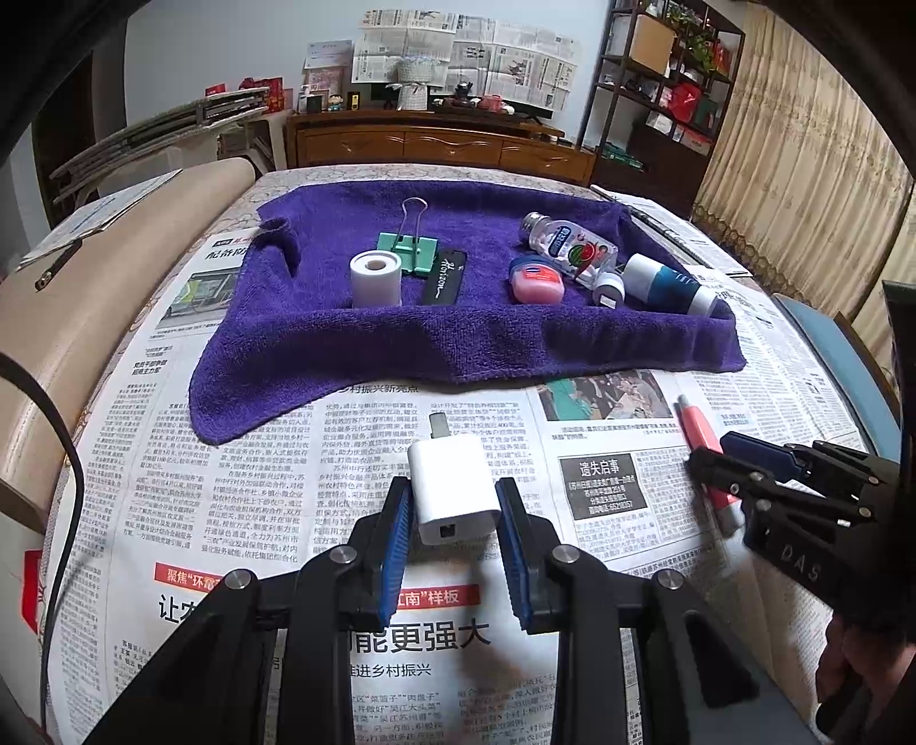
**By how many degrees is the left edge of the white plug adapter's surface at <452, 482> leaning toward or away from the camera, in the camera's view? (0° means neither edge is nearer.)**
2° toward.

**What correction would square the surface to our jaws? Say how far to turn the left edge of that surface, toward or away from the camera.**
Turn it 1° away from the camera.

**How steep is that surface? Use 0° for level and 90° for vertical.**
5°.

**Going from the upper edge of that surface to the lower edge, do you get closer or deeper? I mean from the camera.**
Closer.

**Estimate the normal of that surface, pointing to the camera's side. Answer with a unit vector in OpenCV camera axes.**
x=0.05, y=-0.64, z=-0.77

